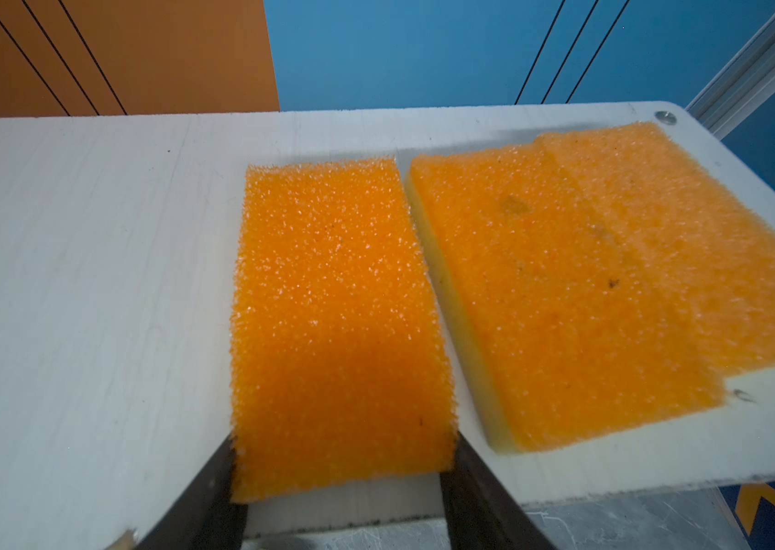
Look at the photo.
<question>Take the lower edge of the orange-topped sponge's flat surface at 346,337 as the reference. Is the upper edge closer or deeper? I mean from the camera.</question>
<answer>deeper</answer>
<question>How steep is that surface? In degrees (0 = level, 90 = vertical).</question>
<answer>2 deg</answer>
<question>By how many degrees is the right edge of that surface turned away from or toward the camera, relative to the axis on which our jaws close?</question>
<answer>away from the camera by 2 deg</answer>
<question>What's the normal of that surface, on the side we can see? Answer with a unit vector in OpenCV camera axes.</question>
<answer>[0.14, -0.49, -0.86]</answer>
